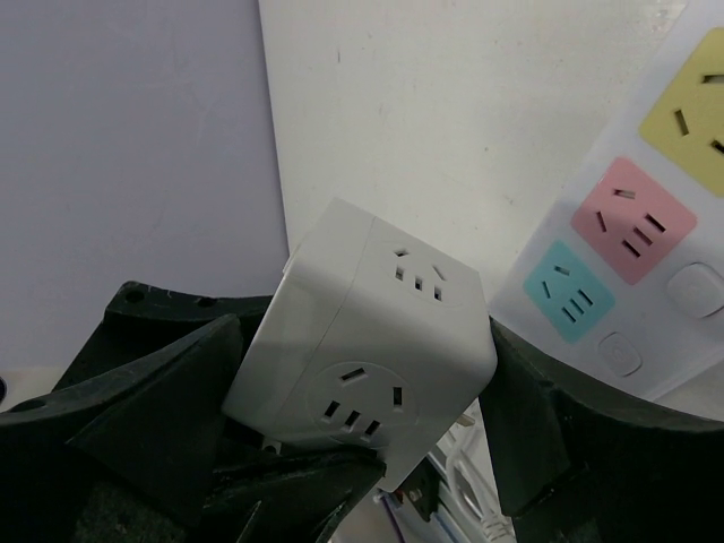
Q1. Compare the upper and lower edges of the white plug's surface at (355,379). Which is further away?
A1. lower

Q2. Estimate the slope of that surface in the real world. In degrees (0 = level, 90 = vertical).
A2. 58 degrees

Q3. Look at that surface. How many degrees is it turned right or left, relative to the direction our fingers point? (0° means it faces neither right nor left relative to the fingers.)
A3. left by 4 degrees

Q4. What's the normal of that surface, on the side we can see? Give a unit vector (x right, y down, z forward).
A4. (-0.09, 0.40, -0.91)

